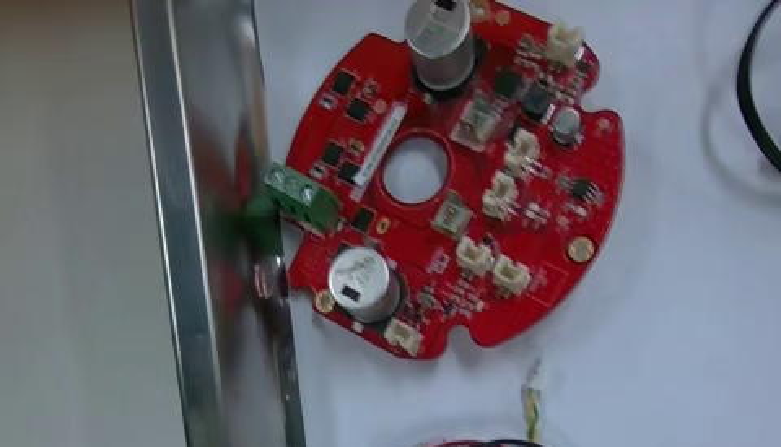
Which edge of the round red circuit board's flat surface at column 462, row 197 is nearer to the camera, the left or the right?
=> the right edge
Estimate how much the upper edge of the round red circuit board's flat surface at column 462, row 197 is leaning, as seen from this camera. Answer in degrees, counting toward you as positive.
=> -23
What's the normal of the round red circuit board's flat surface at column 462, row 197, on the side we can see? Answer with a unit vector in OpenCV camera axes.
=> [-0.24, -0.35, -0.90]
